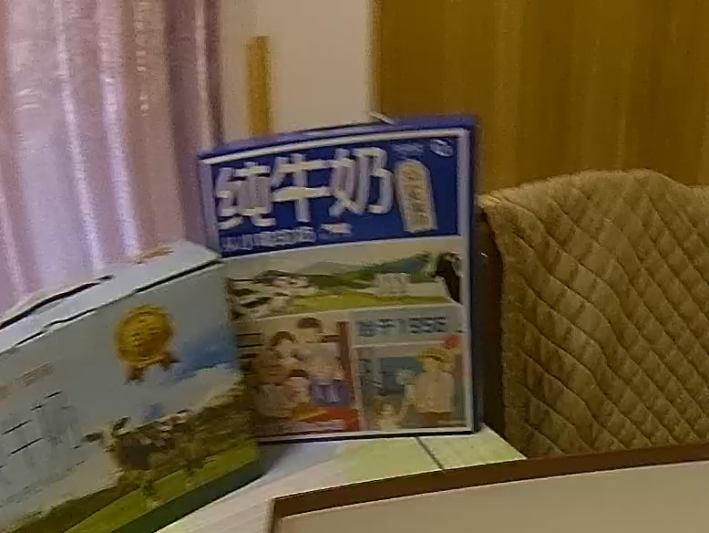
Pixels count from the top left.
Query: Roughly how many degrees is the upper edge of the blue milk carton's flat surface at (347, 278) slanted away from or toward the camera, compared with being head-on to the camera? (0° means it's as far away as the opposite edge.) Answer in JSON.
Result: {"direction": "toward", "degrees": 18}
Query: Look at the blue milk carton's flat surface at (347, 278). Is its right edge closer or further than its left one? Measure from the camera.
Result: Closer.
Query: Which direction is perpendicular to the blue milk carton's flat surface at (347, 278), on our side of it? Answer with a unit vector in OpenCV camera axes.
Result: [-0.19, 0.28, -0.94]
